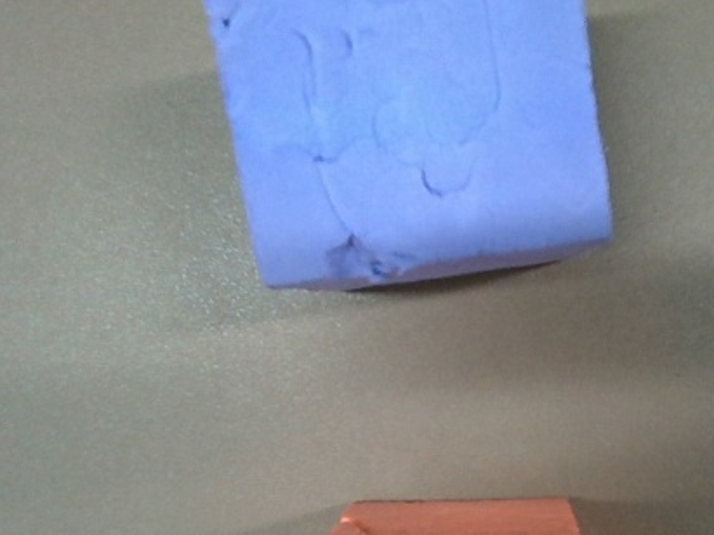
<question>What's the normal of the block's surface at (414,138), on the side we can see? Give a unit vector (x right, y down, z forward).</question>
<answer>(-0.18, -0.04, -0.98)</answer>
